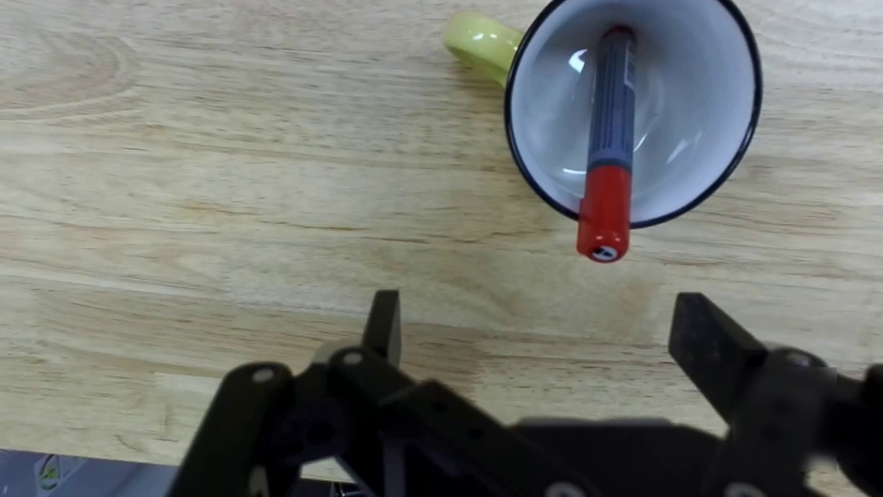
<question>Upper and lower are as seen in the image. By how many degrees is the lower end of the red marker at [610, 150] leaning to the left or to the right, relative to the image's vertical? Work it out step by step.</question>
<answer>Ends: lower [601, 262]; upper [619, 27]
Result: 4 degrees left</answer>
